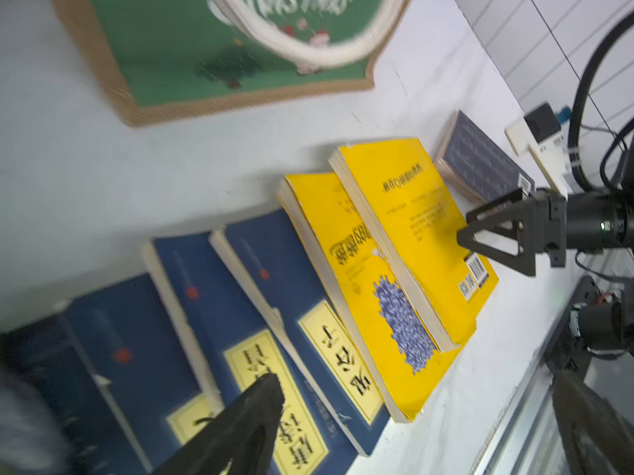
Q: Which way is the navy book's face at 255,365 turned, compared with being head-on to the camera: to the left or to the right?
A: to the right
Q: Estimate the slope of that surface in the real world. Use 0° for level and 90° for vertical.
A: 11°
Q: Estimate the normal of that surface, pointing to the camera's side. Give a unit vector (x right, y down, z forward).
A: x=0.41, y=-0.36, z=-0.84
